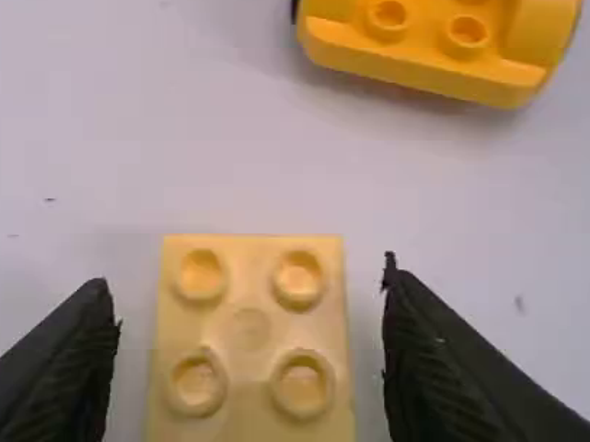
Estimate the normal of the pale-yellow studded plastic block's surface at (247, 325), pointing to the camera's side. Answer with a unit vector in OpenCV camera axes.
(0.03, -0.39, -0.92)
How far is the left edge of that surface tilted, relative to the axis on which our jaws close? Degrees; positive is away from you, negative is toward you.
2
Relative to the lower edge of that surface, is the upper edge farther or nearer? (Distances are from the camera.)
farther
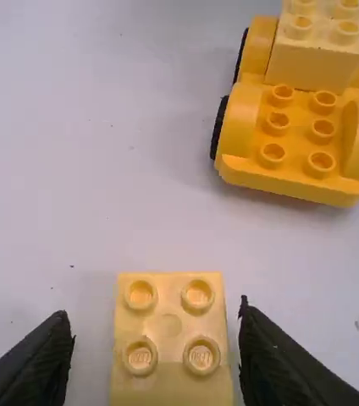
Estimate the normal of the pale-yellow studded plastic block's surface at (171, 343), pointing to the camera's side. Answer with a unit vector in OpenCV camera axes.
(-0.04, -0.50, -0.86)
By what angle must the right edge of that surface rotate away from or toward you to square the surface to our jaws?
turn it away from me by 6 degrees
